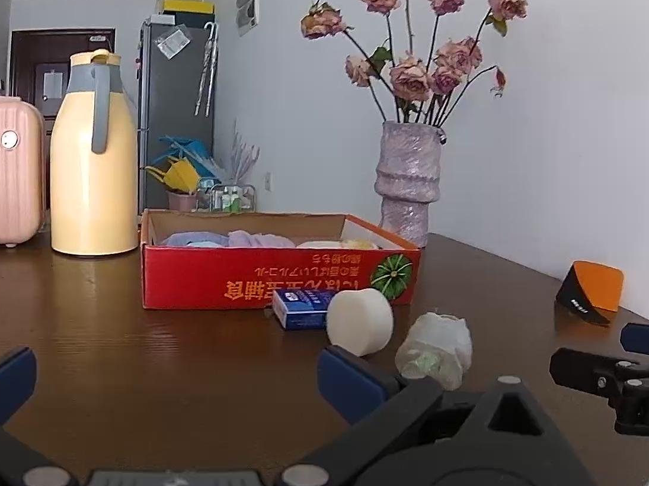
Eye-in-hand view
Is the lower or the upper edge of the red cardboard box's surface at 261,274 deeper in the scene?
lower
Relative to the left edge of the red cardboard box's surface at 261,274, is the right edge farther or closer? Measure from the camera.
farther
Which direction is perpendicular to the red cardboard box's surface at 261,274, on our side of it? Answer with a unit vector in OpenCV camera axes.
x=0.36, y=0.30, z=-0.88
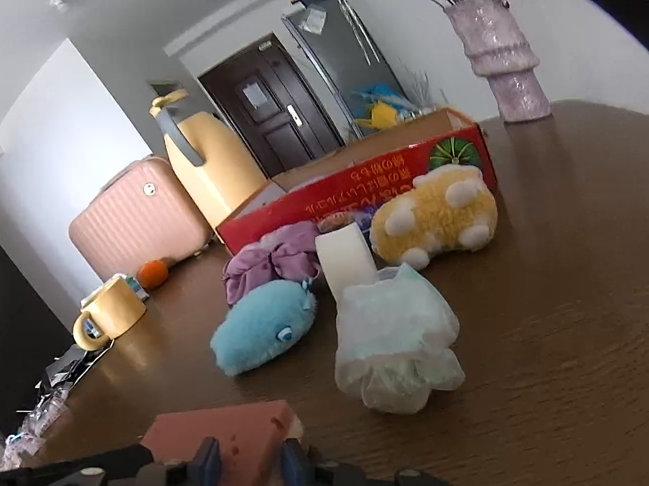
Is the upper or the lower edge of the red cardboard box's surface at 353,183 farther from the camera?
lower
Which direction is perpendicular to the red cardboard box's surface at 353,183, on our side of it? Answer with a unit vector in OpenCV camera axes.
x=-0.17, y=0.42, z=-0.89
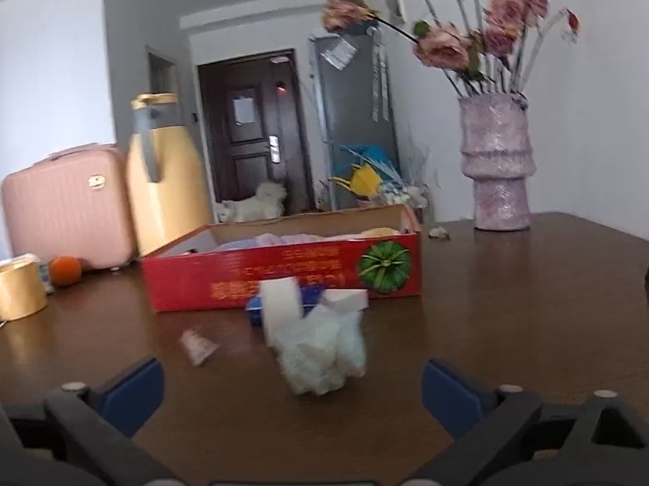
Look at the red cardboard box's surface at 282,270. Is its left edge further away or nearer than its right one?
further away
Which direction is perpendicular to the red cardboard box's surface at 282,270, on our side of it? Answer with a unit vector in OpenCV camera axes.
x=-0.10, y=0.28, z=-0.95
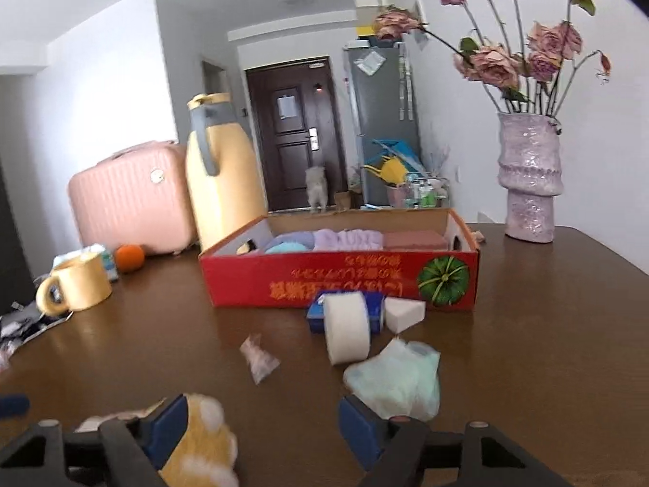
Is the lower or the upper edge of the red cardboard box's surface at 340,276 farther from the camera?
lower
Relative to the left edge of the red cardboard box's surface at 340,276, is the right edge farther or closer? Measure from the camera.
closer
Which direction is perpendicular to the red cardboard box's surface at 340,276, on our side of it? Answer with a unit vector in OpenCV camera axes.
x=-0.18, y=0.35, z=-0.92
